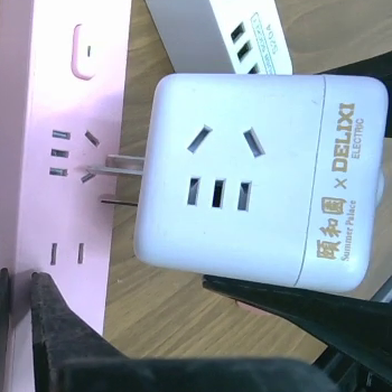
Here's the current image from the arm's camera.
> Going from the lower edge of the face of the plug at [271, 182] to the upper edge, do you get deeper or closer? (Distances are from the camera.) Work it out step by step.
Normal (right, down, forward): x=0.06, y=-0.16, z=-0.99
Result: deeper
